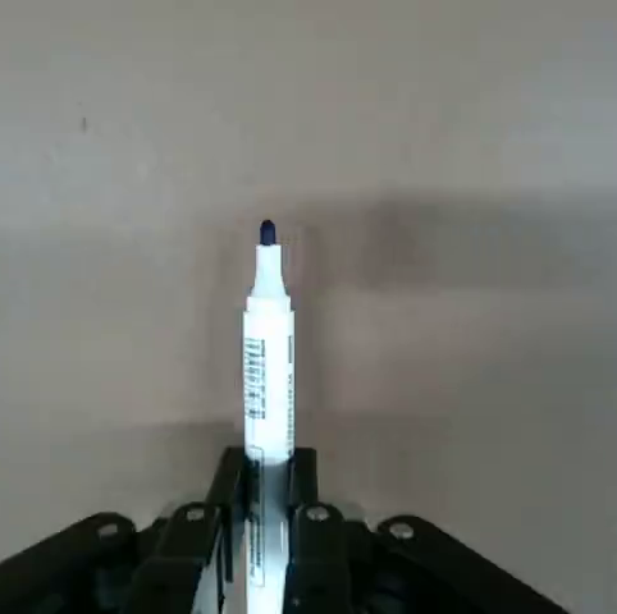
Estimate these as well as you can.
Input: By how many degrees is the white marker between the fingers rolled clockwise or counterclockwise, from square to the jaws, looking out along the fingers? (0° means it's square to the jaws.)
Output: 1 degree clockwise
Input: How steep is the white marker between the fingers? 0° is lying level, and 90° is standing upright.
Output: 9 degrees
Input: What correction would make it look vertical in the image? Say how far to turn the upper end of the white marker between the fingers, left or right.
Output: 0 degrees
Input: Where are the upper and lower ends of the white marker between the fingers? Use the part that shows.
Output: x=270, y=220 and x=268, y=613
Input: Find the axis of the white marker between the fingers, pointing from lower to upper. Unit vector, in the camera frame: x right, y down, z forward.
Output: (0.01, -1.00, -0.03)
